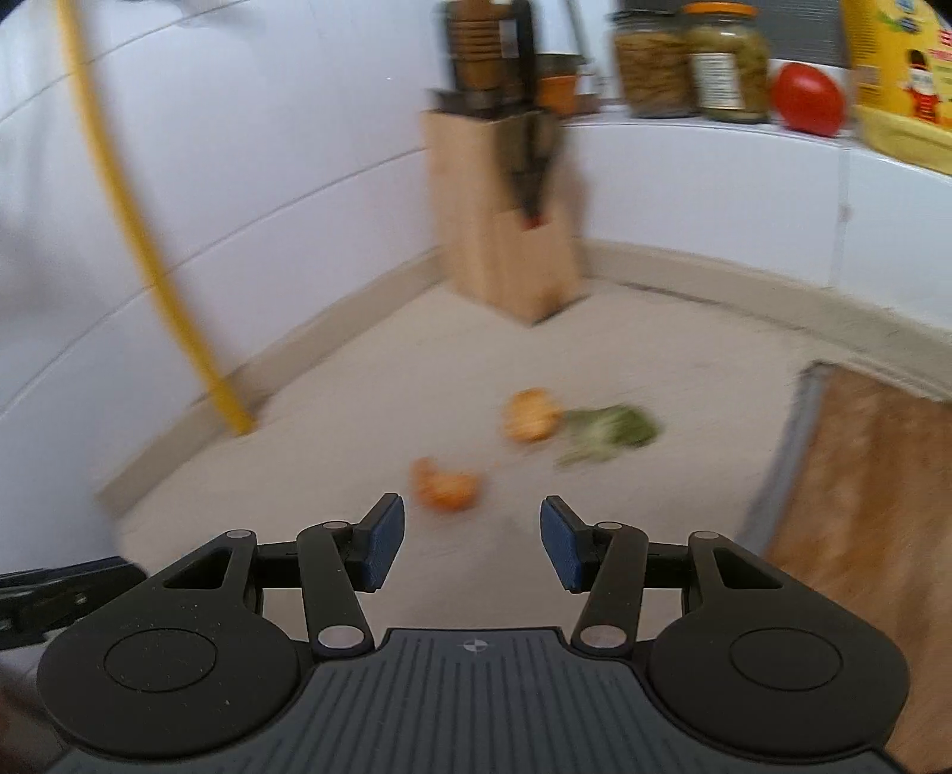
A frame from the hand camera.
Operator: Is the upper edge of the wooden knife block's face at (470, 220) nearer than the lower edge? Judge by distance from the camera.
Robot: Yes
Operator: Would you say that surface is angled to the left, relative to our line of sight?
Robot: Yes
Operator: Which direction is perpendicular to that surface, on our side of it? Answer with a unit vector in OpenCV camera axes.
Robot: x=-0.79, y=0.51, z=-0.34
